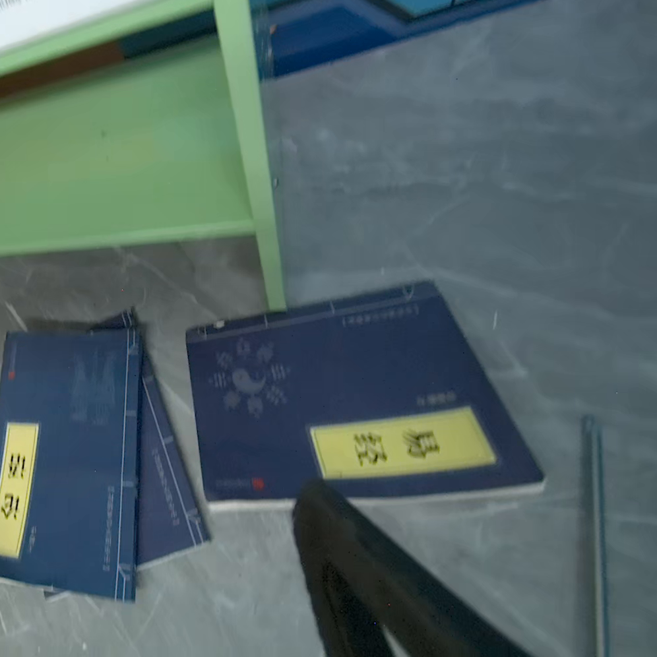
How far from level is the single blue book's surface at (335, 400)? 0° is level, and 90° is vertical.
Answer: 5°
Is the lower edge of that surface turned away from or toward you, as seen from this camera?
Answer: toward me
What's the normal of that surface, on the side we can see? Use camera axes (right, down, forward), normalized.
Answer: (-0.01, -0.49, -0.87)
